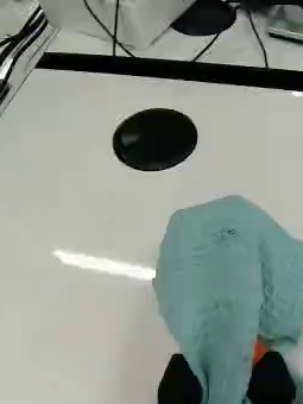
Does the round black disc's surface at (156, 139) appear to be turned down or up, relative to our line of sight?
up

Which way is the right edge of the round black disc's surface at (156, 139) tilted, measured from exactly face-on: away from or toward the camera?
toward the camera

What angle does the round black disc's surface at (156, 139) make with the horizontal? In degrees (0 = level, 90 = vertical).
1°

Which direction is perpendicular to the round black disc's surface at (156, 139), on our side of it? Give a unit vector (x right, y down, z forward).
x=-0.23, y=-0.62, z=-0.75

